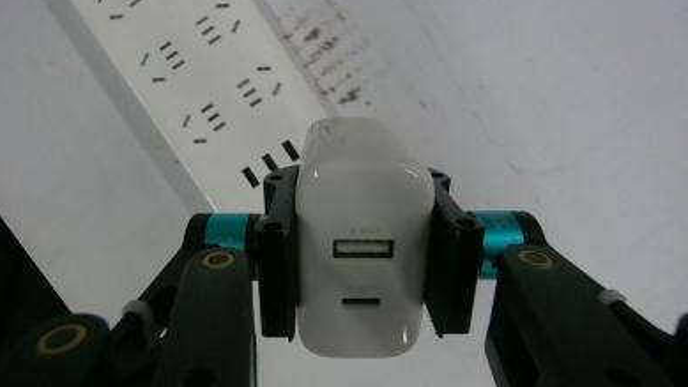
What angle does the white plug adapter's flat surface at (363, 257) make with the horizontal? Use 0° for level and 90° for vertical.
12°
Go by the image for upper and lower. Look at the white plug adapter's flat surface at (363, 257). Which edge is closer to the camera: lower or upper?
upper
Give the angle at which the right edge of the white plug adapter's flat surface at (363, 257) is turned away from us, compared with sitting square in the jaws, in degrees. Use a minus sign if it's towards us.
0
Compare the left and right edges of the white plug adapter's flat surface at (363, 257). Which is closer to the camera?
left
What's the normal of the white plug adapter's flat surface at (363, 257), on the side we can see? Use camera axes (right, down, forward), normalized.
x=0.08, y=0.32, z=-0.94
